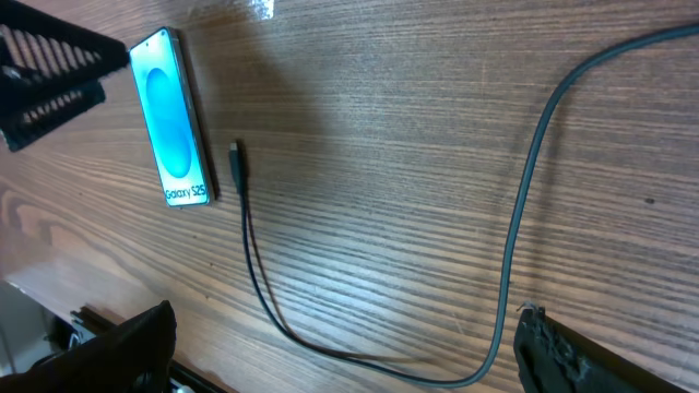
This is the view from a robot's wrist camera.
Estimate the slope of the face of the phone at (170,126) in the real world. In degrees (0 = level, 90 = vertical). 1 degree
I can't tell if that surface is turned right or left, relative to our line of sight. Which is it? left
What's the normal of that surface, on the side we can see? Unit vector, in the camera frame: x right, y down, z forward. x=-0.52, y=0.23, z=-0.82
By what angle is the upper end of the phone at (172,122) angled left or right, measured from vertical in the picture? 13 degrees left
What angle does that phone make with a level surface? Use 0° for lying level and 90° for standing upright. 1 degree
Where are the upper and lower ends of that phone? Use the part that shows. (149,28) and (192,206)
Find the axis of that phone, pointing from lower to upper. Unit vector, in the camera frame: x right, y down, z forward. x=-0.16, y=-0.97, z=-0.17
